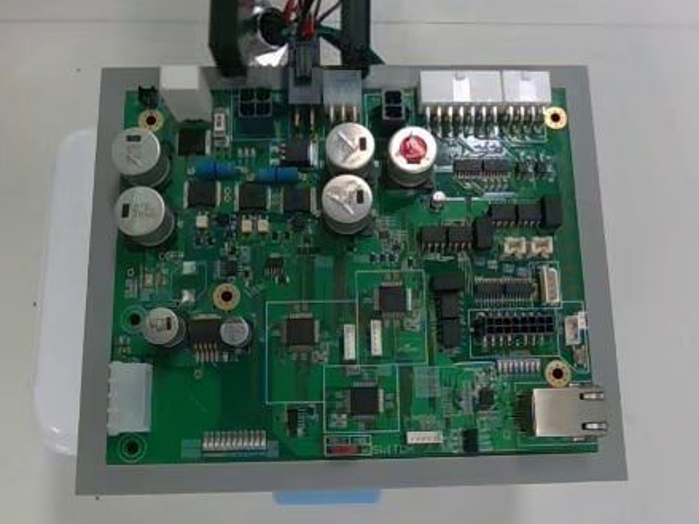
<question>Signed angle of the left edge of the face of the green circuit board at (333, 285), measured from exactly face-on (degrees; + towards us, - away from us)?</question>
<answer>-2</answer>
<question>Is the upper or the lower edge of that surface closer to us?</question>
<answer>Lower</answer>
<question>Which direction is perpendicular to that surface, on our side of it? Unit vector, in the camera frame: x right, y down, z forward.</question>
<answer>[-0.01, -0.27, -0.96]</answer>
